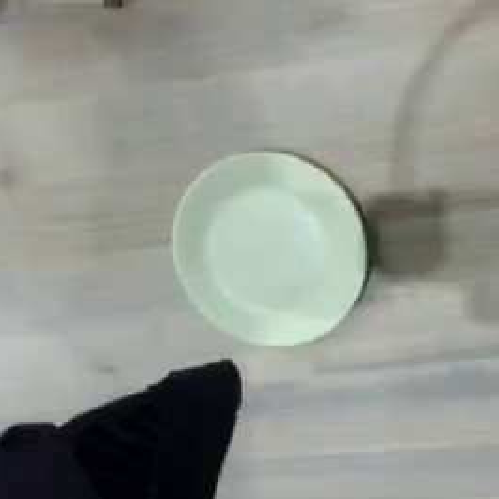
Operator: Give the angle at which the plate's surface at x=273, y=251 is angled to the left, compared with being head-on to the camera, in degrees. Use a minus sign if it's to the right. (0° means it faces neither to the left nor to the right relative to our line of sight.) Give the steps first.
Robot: Normal (right, down, forward): [-0.33, 0.20, -0.92]
Result: 18
